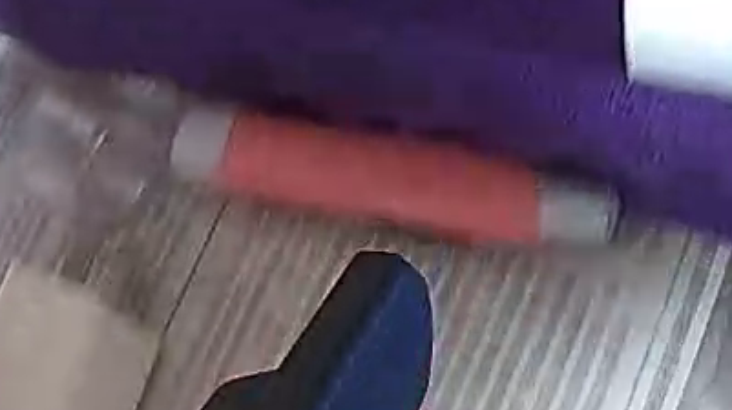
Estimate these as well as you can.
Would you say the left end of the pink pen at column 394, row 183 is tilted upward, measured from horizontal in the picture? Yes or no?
yes
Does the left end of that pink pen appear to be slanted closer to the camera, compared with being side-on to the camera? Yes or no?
no
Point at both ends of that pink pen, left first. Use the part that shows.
column 173, row 136 and column 619, row 222
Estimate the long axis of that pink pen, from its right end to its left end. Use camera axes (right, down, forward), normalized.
[-0.88, -0.17, 0.44]
